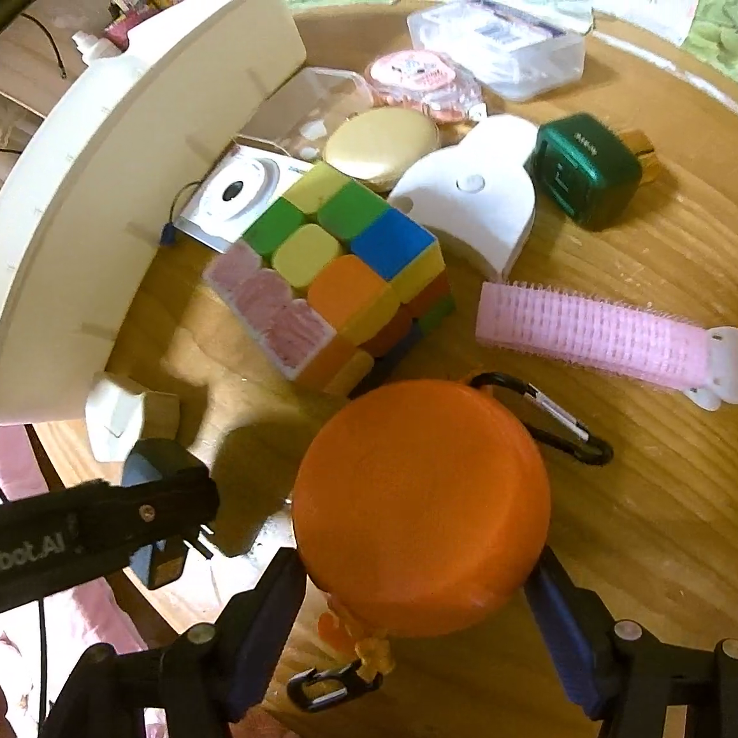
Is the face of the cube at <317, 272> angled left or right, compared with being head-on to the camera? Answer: left
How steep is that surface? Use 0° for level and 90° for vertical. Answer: 1 deg
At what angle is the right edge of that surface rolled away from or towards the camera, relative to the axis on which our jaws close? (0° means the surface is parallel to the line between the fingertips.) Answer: towards by 10 deg
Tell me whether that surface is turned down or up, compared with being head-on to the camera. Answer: up
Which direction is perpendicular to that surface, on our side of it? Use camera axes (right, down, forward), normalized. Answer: [-0.29, -0.17, -0.94]
